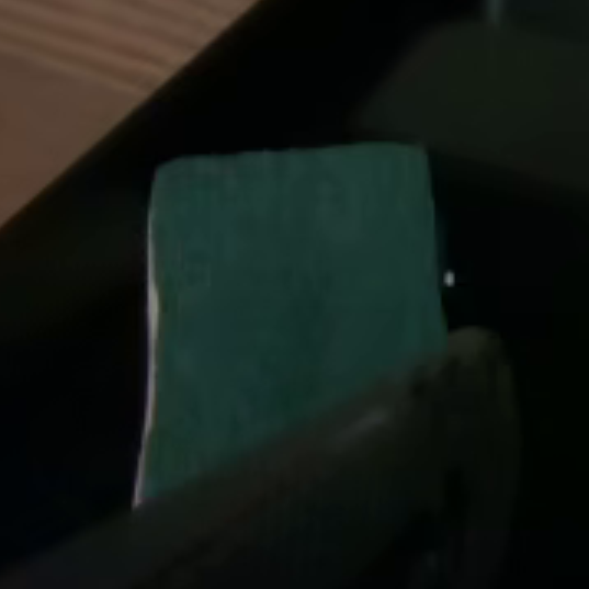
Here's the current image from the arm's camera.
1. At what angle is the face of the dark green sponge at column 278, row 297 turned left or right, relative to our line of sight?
3 degrees left
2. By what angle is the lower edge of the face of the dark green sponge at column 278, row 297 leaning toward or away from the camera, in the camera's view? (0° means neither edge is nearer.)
39 degrees toward the camera
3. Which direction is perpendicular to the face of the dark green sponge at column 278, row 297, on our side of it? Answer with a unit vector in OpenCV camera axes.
(-0.04, -0.63, -0.78)
